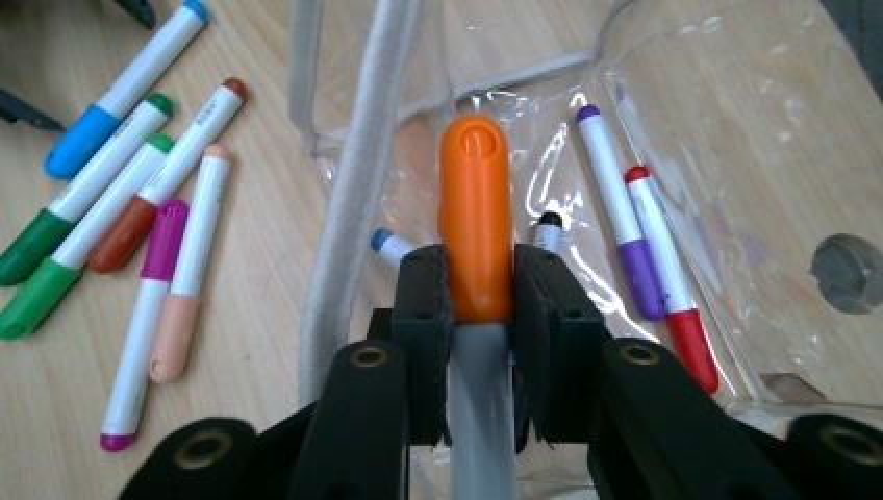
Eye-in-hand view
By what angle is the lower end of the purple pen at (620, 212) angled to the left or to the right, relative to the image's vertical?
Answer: Right by 18 degrees
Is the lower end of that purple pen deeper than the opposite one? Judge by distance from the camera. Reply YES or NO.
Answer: NO
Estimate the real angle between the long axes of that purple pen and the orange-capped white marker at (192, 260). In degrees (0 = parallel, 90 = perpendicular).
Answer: 21 degrees
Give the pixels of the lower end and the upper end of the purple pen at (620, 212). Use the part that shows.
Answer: (656, 320) and (585, 106)
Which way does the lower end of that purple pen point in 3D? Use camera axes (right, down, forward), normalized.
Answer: x=0.24, y=0.95, z=-0.18
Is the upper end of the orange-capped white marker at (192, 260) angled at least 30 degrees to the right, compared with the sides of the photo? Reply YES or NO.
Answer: NO
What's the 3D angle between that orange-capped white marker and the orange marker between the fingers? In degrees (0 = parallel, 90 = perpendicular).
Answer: 9 degrees
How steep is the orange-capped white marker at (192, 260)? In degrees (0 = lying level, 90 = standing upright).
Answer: 1 degree
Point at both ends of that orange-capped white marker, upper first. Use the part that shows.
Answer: (221, 145) and (163, 382)
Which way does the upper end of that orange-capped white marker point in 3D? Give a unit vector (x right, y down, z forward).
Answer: x=0.12, y=-0.97, z=0.21
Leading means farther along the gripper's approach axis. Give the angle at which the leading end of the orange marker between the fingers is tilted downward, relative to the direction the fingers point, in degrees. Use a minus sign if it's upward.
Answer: -59
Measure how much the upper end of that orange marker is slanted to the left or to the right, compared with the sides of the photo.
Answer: Left by 3 degrees
